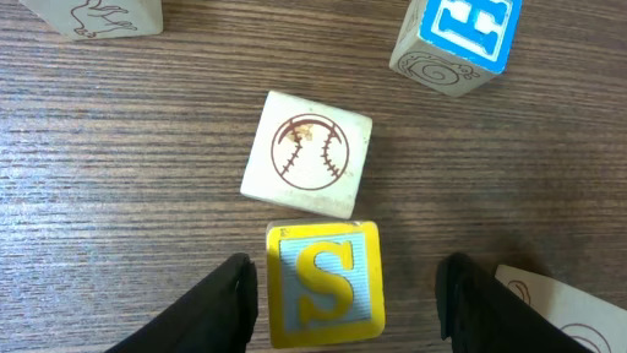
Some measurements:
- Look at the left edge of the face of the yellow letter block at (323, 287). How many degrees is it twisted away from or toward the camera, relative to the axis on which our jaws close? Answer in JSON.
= {"direction": "toward", "degrees": 12}
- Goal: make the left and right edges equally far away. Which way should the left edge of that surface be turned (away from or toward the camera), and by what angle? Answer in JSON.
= {"turn": "away", "degrees": 8}
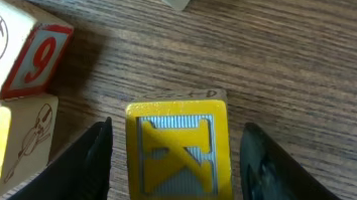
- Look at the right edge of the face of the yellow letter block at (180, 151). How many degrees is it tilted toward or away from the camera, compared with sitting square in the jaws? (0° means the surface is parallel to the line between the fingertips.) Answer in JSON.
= {"direction": "toward", "degrees": 4}
